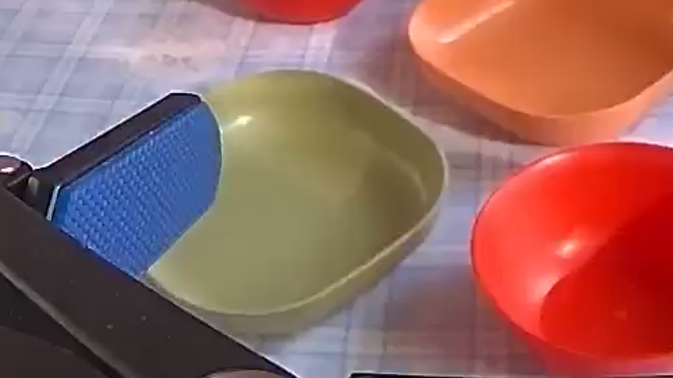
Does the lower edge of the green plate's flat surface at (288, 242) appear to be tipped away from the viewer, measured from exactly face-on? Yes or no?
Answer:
no
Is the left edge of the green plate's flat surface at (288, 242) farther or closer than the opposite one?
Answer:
farther
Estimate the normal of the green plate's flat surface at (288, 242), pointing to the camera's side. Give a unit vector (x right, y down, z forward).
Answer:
[-0.17, -0.71, -0.68]
